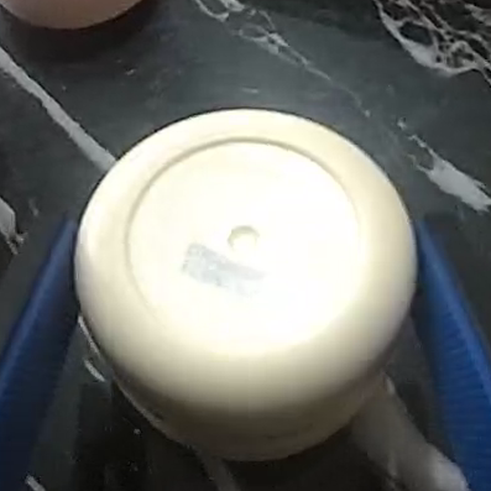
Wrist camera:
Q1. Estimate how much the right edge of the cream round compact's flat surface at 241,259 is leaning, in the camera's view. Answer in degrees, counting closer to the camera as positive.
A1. 5

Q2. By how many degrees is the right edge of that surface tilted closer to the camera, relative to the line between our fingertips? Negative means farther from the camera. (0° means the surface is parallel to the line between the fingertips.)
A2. 4

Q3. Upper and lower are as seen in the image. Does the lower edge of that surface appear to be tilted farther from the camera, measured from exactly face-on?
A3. No.

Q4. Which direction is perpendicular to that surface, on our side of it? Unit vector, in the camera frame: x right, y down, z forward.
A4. x=-0.07, y=-0.43, z=-0.90

